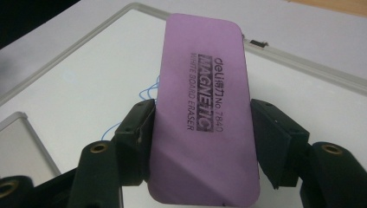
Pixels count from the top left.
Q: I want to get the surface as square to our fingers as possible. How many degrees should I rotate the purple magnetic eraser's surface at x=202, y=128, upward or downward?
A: turn it downward by 38 degrees
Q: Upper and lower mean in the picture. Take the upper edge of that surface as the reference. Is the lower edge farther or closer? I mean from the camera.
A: closer
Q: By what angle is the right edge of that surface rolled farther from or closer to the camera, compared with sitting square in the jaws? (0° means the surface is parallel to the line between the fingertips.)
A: closer to the camera by 2 degrees
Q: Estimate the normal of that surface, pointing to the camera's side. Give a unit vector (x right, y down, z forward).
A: x=-0.03, y=-0.35, z=-0.94
